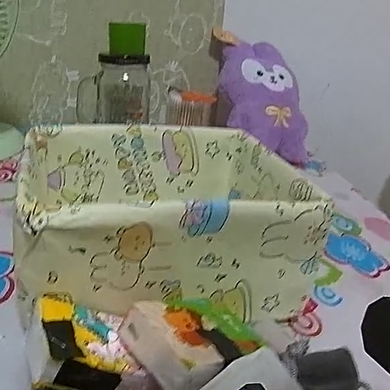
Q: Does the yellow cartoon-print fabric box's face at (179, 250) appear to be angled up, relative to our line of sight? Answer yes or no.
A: No.
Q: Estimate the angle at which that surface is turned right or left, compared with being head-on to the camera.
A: 22° right.
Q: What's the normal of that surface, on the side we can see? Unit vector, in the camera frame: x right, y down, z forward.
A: [0.35, 0.45, -0.82]
